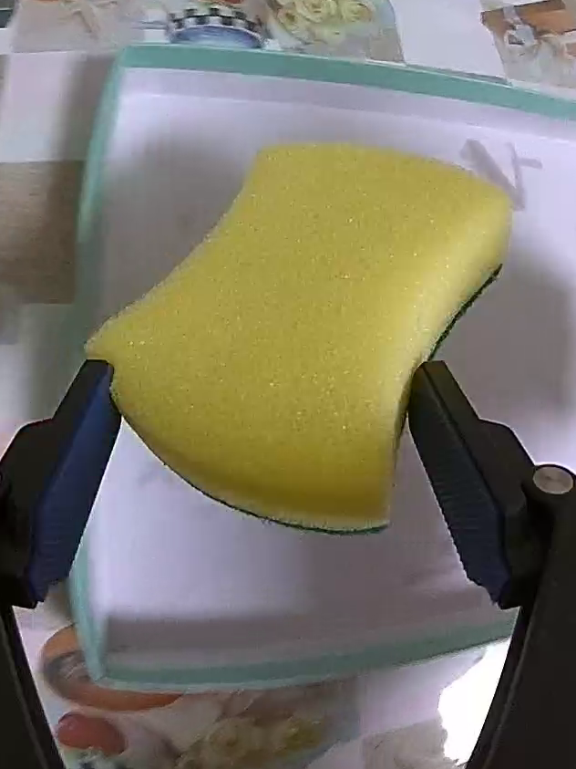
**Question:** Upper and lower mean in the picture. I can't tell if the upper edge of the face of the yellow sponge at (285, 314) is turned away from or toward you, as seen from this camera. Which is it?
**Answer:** Away from me

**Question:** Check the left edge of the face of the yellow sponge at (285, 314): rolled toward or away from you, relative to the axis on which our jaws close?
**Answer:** Away from me

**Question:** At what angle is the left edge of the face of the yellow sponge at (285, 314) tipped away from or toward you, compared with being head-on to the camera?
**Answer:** Away from me by 9 degrees

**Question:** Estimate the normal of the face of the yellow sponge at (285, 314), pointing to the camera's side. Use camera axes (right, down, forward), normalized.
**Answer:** x=-0.13, y=-0.46, z=-0.88

